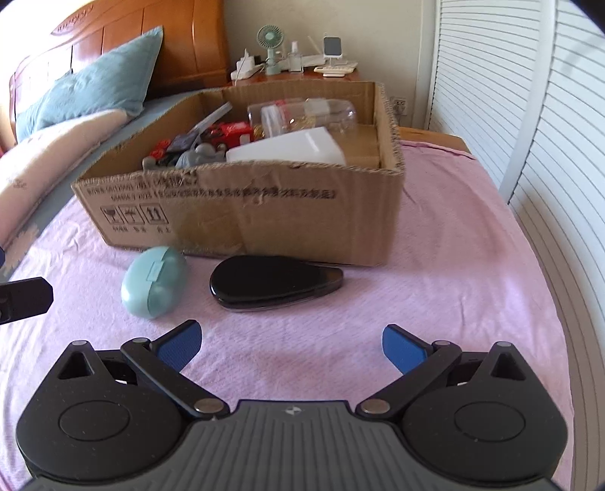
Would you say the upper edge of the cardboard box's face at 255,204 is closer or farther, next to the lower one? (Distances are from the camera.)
Closer

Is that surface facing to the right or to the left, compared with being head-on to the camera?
To the left

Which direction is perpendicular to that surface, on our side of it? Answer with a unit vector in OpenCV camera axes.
(-0.16, 0.70, -0.69)

